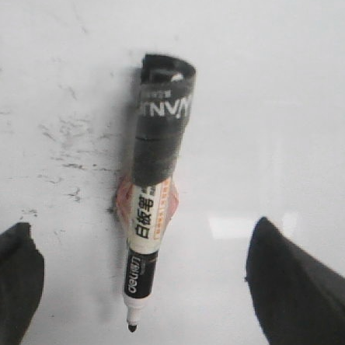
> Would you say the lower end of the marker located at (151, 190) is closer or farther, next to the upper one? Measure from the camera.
farther
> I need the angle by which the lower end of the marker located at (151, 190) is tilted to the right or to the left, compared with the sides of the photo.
8 degrees left
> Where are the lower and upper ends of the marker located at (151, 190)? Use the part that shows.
(130, 331) and (170, 56)
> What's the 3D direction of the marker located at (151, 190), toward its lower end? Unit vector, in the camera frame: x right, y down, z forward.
[-0.15, 0.85, 0.50]
